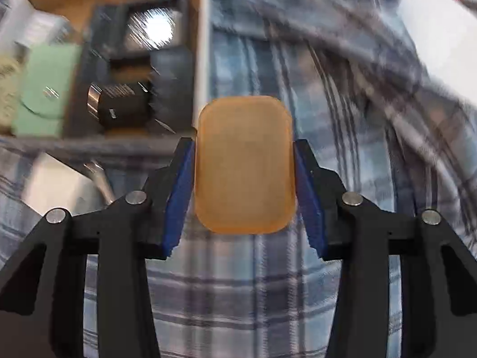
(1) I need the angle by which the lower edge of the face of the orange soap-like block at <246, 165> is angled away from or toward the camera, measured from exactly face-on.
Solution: 6° toward the camera
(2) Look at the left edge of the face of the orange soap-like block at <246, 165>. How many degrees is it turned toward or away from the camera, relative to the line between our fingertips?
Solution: 6° away from the camera
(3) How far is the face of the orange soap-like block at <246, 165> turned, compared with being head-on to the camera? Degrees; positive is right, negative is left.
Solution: -5
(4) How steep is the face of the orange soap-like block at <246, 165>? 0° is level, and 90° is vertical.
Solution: 9°
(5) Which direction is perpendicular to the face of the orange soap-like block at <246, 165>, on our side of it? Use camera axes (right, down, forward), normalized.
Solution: x=-0.11, y=-0.06, z=-0.99
